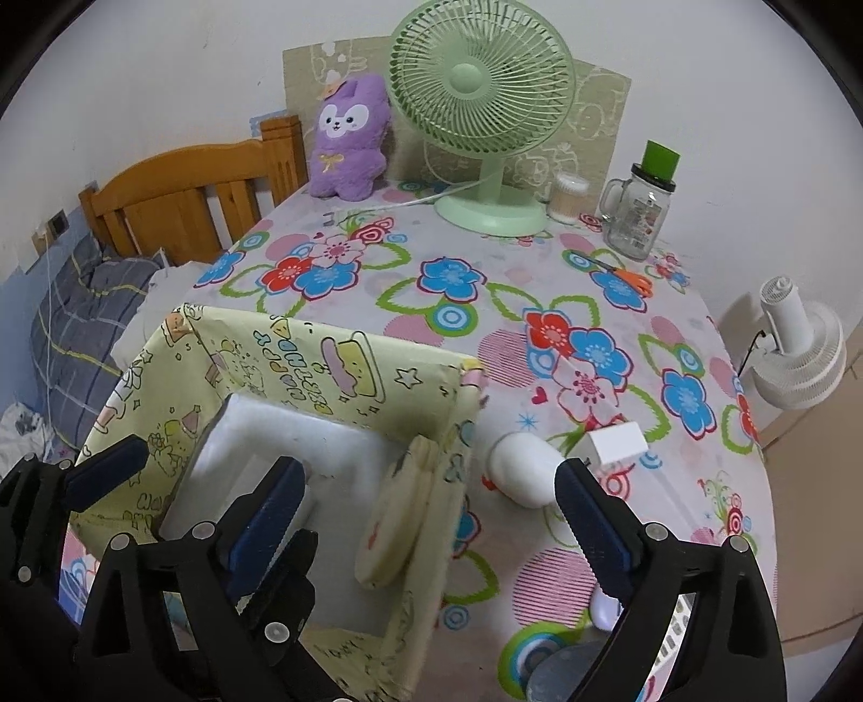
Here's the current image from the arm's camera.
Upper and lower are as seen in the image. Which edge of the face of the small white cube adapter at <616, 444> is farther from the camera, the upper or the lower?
Upper.
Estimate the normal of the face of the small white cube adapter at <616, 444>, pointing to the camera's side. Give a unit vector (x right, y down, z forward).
[0.06, -0.65, -0.76]
